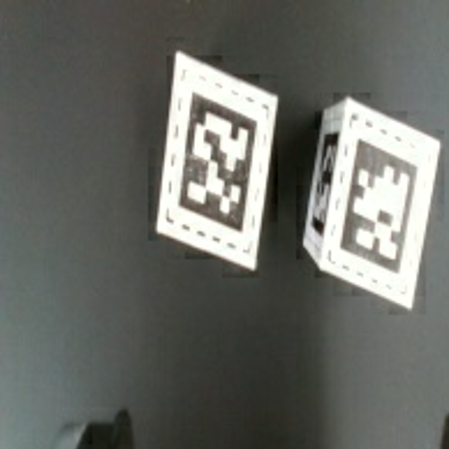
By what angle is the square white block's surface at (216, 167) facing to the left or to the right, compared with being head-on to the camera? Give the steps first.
Normal (right, down, forward): x=-0.03, y=0.10, z=-0.99
Result: to the left by 3°
